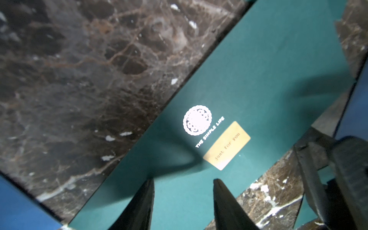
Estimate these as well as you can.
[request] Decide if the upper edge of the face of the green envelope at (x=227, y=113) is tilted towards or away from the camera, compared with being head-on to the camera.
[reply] towards
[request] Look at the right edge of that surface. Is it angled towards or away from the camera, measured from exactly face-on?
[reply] away
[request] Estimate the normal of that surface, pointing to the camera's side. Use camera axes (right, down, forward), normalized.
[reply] [0.27, 0.35, -0.89]
